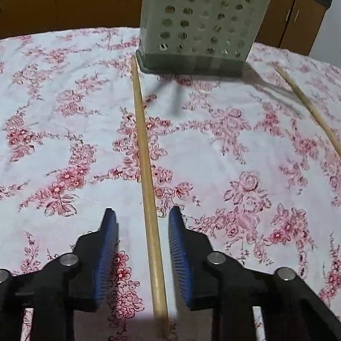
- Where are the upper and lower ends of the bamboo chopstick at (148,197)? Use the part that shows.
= (133,56) and (162,336)
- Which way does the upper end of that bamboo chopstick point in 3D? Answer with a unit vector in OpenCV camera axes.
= x=-0.15, y=-0.81, z=0.56
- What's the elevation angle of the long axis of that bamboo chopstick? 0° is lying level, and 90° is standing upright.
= 0°.
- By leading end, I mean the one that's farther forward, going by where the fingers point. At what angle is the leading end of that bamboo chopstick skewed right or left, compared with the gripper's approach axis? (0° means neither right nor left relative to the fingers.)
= 5° left.
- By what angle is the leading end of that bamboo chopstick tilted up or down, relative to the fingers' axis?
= 36° up.
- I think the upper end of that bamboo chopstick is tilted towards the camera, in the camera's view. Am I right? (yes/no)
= No.
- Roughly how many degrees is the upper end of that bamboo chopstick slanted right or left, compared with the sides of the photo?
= 6° left.
